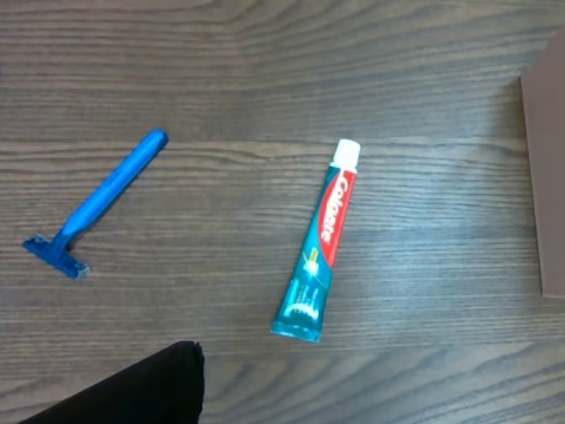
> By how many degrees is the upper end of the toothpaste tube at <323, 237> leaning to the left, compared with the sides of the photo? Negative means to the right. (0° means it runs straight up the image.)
-16
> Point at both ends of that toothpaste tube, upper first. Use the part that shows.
<352, 141> and <294, 337>
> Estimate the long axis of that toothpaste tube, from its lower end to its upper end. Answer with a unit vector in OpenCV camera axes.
[0.28, -0.96, 0.02]
